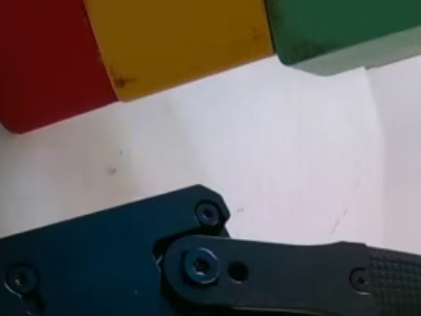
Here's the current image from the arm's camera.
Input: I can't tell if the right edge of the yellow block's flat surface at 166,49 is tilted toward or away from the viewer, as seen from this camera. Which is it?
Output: toward
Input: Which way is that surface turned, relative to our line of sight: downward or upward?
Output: down
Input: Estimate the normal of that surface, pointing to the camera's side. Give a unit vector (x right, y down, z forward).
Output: x=-0.15, y=0.61, z=-0.78
